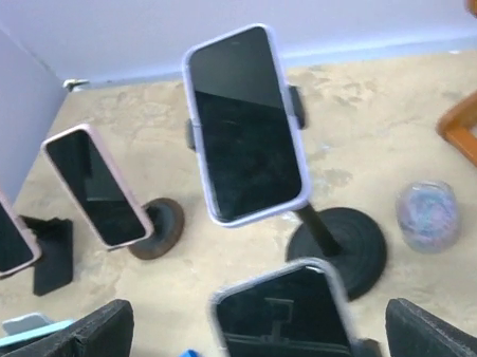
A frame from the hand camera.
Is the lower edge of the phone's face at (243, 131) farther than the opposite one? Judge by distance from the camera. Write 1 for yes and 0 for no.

0

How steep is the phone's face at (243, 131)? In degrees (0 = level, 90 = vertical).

17 deg.

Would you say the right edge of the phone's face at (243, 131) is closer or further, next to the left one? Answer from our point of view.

Closer.

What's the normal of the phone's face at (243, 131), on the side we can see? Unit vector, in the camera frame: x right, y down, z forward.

(-0.33, -0.30, -0.89)

